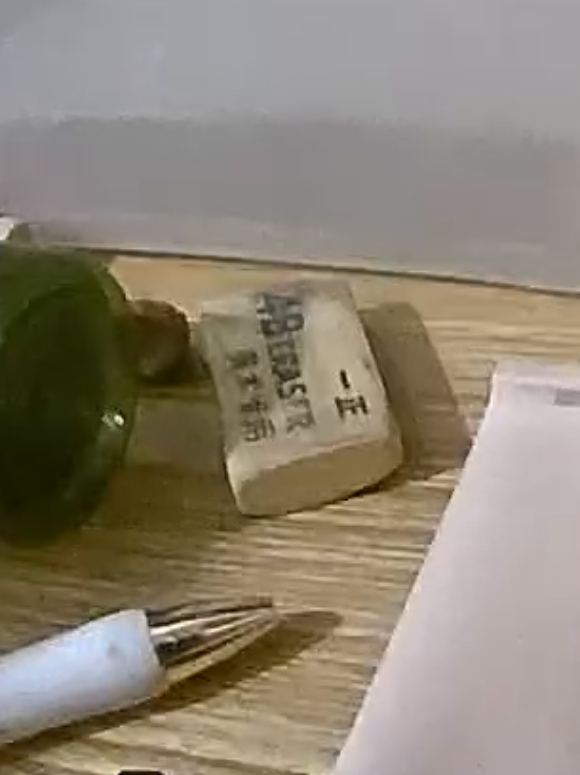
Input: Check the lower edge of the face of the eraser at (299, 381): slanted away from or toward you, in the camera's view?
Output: toward me
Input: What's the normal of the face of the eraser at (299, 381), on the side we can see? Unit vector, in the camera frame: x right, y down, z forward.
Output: x=-0.17, y=-0.71, z=-0.69
